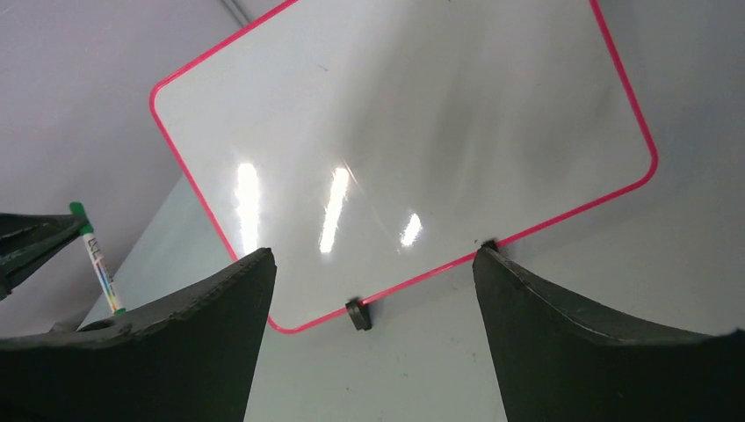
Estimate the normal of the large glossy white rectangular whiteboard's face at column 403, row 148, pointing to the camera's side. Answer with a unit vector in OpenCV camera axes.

x=-0.13, y=0.21, z=-0.97

